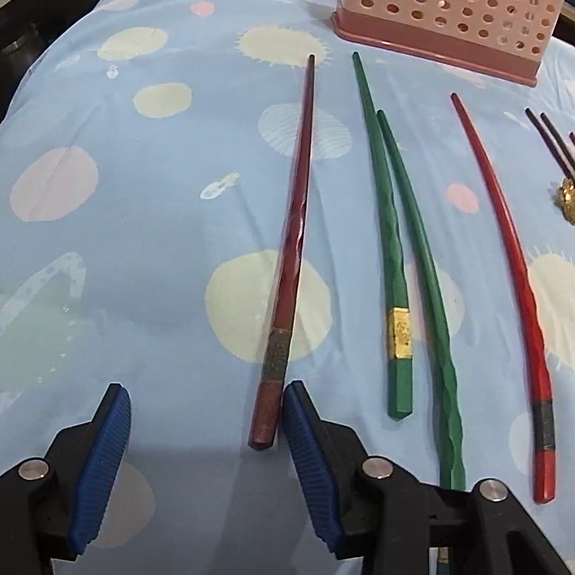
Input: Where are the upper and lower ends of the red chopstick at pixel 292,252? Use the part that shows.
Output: 311,54 and 259,449
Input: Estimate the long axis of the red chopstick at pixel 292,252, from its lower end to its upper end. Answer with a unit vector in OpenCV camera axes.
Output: x=0.12, y=-0.84, z=0.52
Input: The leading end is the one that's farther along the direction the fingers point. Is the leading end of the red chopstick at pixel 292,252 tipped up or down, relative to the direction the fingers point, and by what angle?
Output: 44 degrees up
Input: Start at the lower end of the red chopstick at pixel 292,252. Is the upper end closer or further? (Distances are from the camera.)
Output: further
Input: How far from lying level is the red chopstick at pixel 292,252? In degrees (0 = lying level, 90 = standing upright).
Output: 0 degrees
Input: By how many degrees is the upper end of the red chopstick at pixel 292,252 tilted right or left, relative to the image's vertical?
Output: 8 degrees right
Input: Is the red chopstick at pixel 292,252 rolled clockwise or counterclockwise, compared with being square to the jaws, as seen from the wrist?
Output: clockwise
